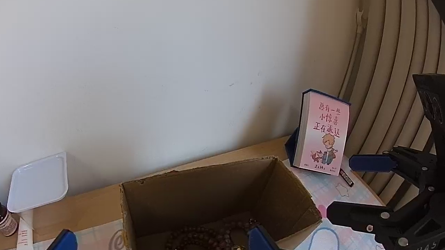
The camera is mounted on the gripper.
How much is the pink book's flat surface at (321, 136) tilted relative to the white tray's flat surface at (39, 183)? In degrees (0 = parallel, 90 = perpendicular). 61°
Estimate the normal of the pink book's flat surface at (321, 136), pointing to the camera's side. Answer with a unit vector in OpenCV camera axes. x=0.04, y=0.03, z=-1.00
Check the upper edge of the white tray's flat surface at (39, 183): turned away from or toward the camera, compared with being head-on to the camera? away
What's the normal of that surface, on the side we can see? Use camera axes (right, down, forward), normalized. x=0.16, y=-0.85, z=-0.50
